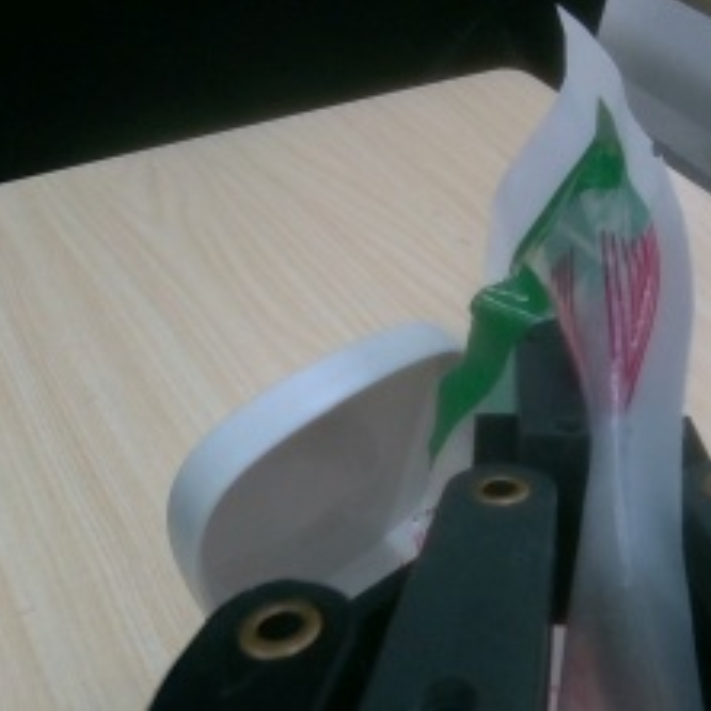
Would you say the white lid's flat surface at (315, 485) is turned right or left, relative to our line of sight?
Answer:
right
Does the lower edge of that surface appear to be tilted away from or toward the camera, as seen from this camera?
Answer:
away from the camera
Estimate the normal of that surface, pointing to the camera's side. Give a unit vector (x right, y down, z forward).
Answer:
x=0.63, y=0.60, z=-0.49
